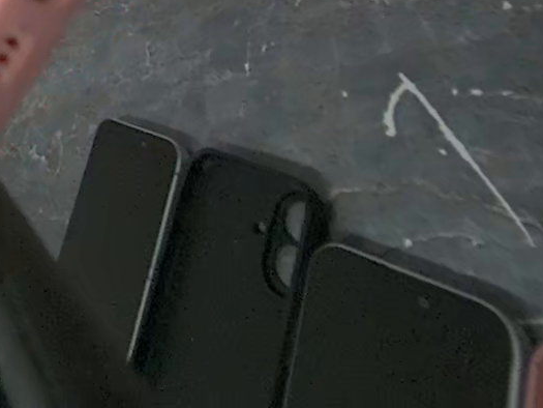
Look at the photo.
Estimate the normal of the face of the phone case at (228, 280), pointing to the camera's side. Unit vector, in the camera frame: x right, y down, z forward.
[-0.65, -0.29, -0.70]
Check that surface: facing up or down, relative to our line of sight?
Up
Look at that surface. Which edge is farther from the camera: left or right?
Left
